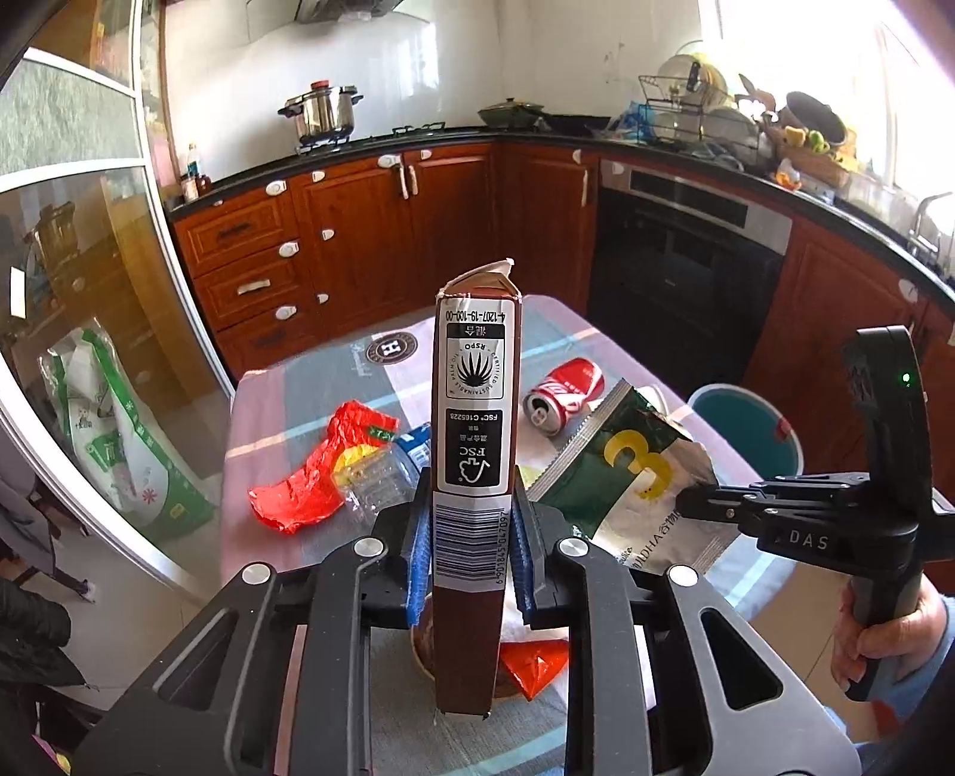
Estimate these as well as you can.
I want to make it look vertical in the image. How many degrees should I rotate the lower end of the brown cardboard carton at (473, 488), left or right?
Turn it right by 2°

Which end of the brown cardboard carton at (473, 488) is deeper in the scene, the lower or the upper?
The lower end

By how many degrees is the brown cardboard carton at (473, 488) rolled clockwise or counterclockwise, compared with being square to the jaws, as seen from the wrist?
Clockwise by 1°

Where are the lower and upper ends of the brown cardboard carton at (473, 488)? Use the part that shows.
(463, 714) and (479, 258)

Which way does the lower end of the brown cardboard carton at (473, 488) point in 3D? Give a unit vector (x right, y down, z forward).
(-0.03, 0.99, 0.14)

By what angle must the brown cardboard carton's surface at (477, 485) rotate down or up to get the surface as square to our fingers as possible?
Turn it down by 7°

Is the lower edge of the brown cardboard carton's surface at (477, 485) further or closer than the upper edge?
Further

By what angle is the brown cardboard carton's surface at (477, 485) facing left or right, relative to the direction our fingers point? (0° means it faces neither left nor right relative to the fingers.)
Left by 4°

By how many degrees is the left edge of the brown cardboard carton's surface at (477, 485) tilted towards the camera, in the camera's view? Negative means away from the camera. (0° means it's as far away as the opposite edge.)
-1

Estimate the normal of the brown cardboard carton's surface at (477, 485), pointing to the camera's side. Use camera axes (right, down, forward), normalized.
(-0.02, 0.14, -0.99)

